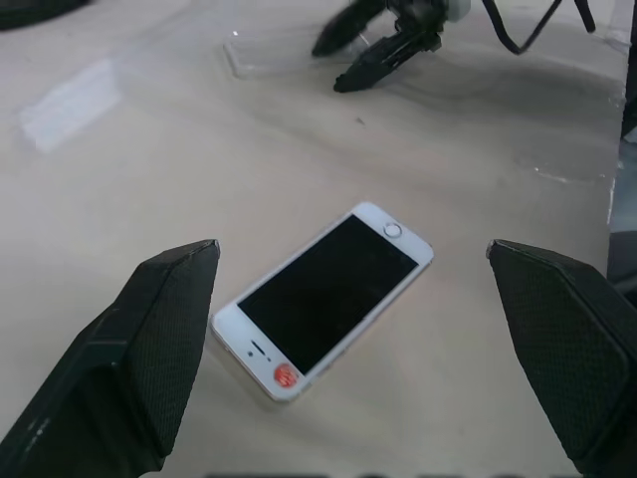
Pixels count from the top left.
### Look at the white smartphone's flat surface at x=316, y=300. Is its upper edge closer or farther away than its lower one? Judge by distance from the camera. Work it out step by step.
Normal (right, down, forward): (0.09, -0.58, -0.81)
Result: Farther away

